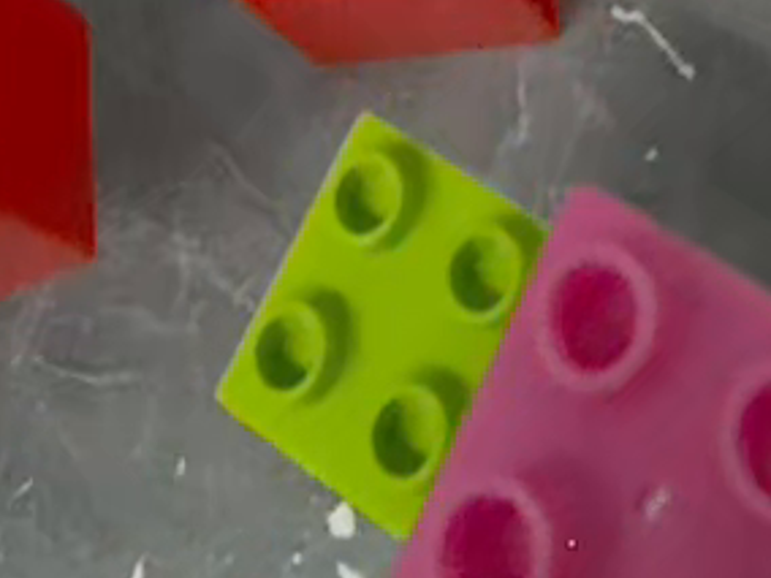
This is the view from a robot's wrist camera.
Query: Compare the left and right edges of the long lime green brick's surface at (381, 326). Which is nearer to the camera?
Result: the right edge
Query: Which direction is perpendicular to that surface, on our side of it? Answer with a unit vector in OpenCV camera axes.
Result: (-0.37, -0.16, -0.91)
